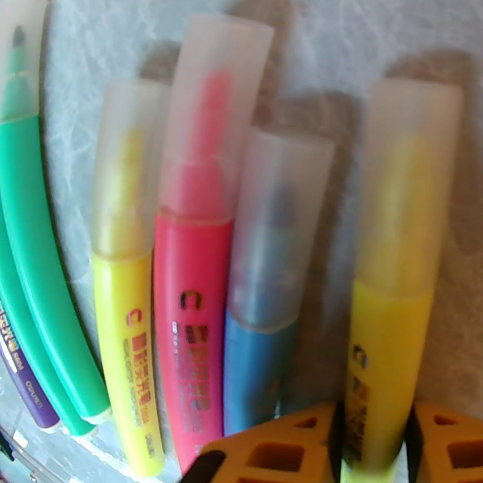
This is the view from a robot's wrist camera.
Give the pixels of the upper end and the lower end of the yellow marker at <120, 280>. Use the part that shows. <138, 80> and <152, 476>
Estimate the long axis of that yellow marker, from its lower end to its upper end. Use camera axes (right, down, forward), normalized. (0.14, -0.92, -0.36)
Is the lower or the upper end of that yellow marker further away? Lower.
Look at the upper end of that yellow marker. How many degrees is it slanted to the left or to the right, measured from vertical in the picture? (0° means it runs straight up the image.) 2° left.
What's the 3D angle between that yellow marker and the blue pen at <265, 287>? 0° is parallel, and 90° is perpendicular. 5°.
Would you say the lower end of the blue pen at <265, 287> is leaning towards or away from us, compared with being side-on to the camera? Away.
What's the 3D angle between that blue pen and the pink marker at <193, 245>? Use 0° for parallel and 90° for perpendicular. 3°.
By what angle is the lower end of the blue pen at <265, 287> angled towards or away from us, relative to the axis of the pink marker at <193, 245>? 3° towards.
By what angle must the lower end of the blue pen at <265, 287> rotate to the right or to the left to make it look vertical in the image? Turn it 8° right.
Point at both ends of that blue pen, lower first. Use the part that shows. <250, 439> and <292, 132>
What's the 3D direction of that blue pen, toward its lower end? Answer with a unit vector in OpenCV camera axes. (-0.14, 0.95, 0.29)
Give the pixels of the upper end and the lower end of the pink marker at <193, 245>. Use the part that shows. <235, 18> and <198, 472>
